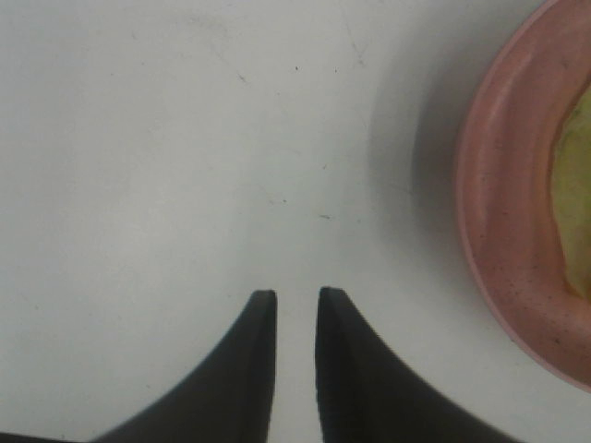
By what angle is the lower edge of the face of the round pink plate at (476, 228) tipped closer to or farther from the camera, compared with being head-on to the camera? farther from the camera by 7 deg
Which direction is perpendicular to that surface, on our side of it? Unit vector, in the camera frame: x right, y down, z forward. x=-0.07, y=0.11, z=-0.99
